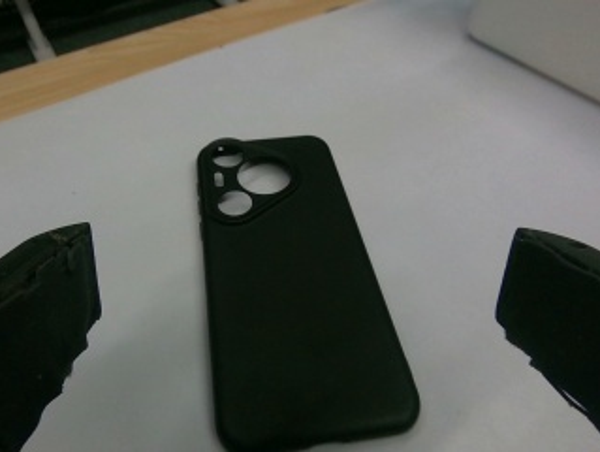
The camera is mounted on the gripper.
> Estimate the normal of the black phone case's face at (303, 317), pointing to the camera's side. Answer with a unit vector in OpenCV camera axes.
x=0.09, y=-0.61, z=-0.79
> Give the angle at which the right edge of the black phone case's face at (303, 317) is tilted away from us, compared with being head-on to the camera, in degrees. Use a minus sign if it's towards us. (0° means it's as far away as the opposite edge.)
7
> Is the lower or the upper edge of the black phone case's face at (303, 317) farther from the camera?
Upper
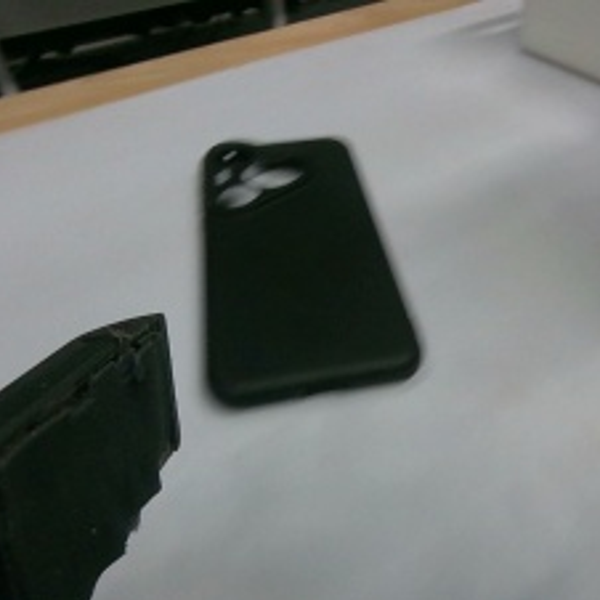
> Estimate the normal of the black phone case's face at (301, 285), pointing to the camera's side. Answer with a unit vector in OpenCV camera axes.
x=-0.10, y=-0.71, z=-0.69
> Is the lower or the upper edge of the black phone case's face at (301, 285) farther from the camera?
Upper
